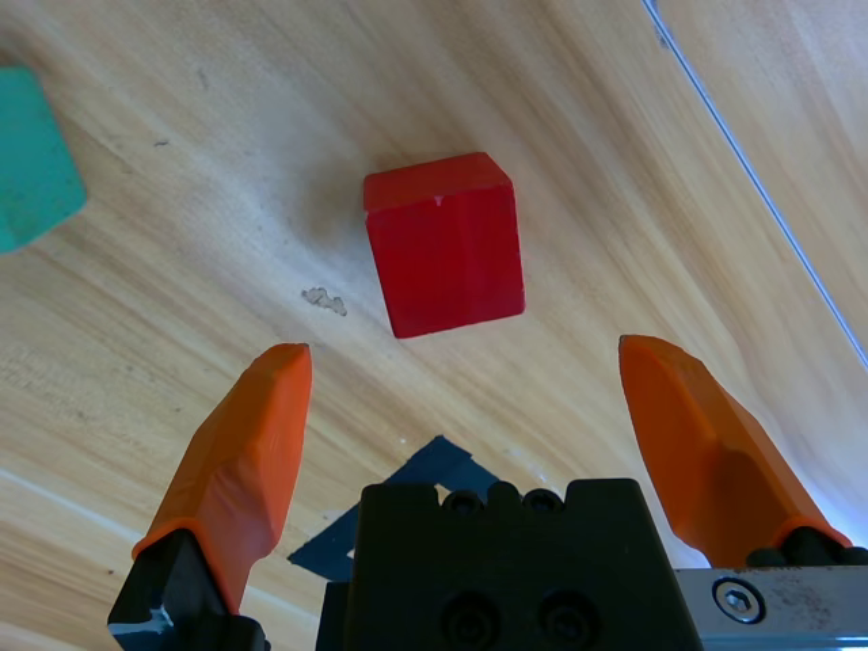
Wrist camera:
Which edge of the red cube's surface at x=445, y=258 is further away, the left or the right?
right
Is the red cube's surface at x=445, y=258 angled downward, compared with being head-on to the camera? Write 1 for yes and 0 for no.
1
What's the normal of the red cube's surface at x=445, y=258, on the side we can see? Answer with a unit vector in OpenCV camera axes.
x=0.12, y=0.47, z=-0.87
